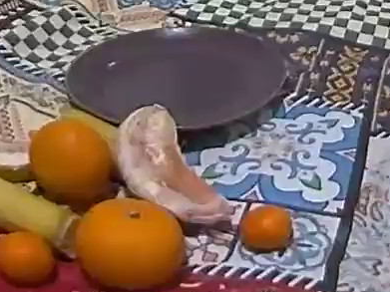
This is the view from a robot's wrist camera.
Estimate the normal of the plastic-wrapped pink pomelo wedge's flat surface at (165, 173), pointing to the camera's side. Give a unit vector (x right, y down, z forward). (0.06, -0.47, -0.88)
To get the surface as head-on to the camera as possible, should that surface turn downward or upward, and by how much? Turn it 25 degrees downward.
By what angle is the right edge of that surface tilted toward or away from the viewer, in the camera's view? 2 degrees away from the viewer.
